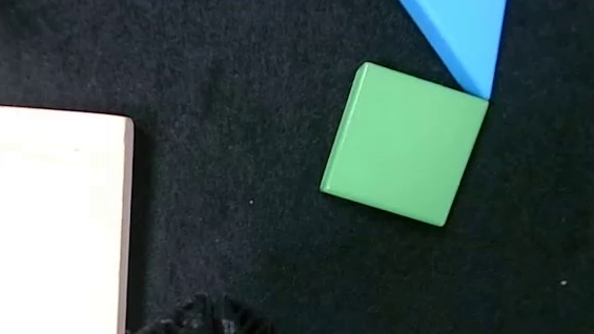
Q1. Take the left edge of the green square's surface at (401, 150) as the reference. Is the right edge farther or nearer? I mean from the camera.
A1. Farther

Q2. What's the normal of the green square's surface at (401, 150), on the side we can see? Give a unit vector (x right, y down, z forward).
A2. [0.08, 0.01, -1.00]

